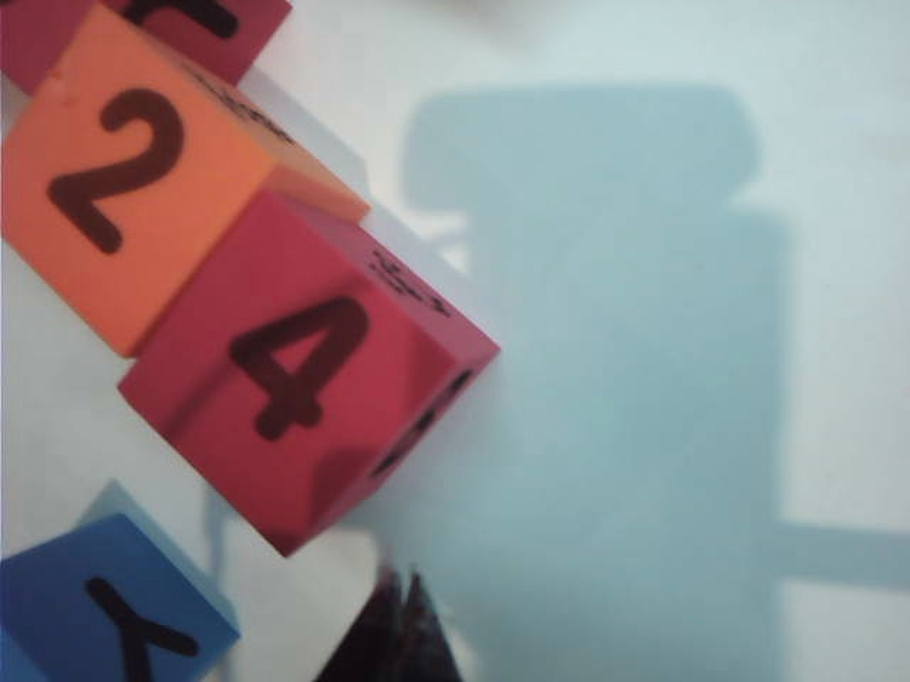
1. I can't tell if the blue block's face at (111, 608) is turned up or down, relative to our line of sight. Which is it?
Up
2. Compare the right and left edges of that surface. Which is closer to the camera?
Left
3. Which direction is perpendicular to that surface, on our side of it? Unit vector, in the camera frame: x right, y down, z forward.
(0.65, -0.74, -0.16)
